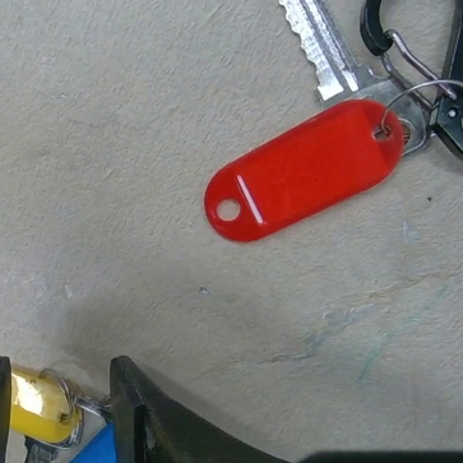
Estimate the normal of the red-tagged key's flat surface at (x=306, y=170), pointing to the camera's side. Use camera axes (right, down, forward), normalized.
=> x=-0.09, y=0.11, z=-0.99
